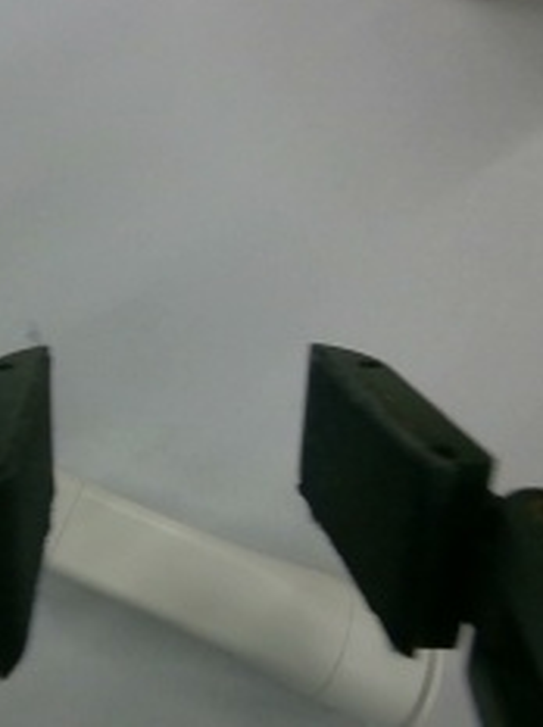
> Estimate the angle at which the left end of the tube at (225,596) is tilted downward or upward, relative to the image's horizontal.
Up by 25 degrees
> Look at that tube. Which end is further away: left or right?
Right
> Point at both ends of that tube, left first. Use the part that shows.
(44,511) and (434,693)
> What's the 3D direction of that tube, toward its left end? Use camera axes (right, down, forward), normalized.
(-0.92, -0.39, -0.08)
